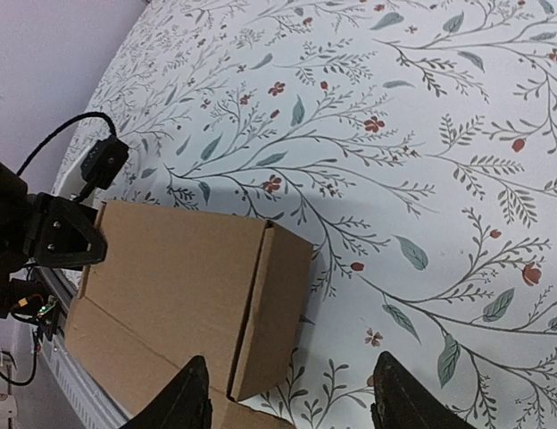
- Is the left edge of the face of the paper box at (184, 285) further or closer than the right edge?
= further
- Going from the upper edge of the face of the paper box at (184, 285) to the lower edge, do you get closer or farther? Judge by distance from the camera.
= closer
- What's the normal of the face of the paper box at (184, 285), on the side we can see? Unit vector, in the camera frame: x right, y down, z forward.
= (-0.46, -0.29, -0.84)
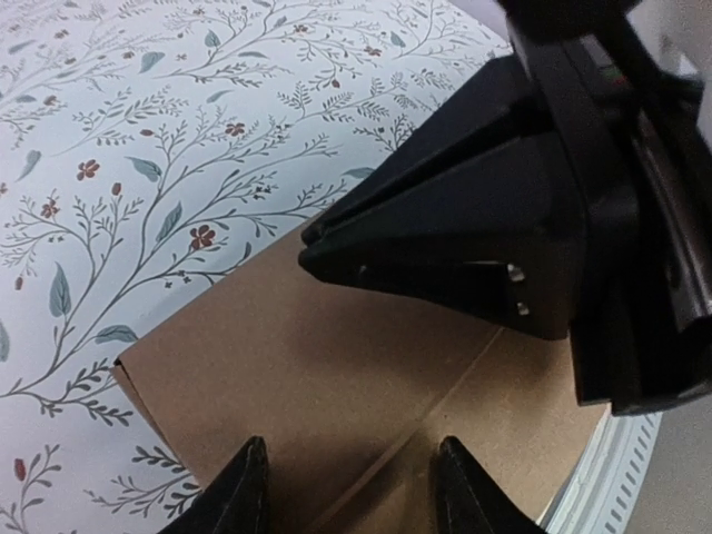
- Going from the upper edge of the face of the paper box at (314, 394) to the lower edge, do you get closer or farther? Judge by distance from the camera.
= closer
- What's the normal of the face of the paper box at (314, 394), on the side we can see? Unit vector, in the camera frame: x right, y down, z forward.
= (0.06, -0.60, -0.80)
